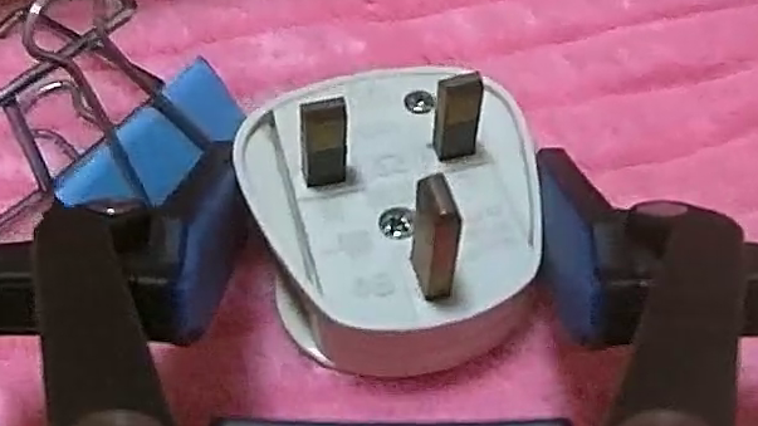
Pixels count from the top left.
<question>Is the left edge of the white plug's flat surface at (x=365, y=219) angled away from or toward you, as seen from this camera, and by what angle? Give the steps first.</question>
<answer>Normal (right, down, forward): x=0.02, y=-0.52, z=-0.86
Result: 0°</answer>
